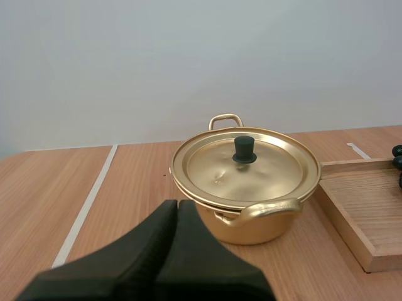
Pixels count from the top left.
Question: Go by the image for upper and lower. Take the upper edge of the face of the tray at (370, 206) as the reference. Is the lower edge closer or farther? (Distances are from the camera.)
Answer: Closer.

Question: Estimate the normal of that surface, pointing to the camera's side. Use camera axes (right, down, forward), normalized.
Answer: [-0.06, -0.86, -0.51]

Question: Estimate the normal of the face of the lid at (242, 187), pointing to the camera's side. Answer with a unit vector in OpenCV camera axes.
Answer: [-0.05, -0.87, -0.49]

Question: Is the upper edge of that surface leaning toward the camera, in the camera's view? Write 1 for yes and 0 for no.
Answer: 0

